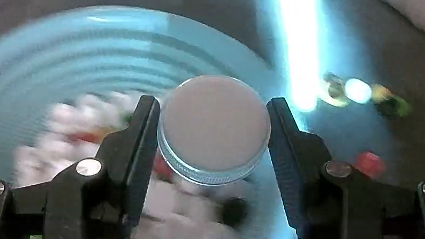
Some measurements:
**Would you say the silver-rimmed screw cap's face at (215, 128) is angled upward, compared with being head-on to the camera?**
Yes.

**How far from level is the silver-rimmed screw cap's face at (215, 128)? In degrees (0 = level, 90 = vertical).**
11°.

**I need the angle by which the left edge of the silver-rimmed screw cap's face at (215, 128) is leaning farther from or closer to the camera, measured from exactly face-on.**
Farther from the camera by 1°.

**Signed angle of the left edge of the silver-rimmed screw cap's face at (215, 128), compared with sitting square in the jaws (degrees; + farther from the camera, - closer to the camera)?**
2

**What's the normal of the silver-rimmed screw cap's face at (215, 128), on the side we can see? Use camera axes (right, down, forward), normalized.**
(-0.02, -0.38, -0.92)

